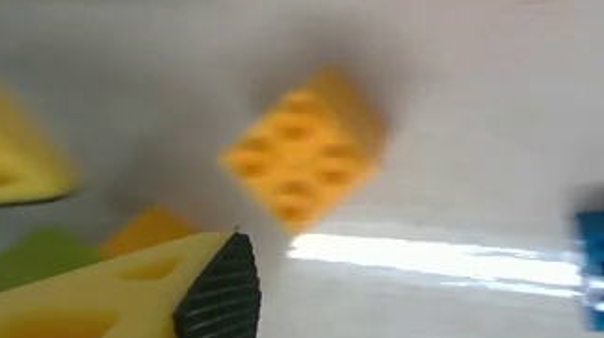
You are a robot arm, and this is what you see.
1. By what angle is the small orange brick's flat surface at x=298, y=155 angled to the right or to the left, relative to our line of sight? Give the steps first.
Normal (right, down, forward): (-0.21, 0.28, -0.94)
Result: 13° to the left.
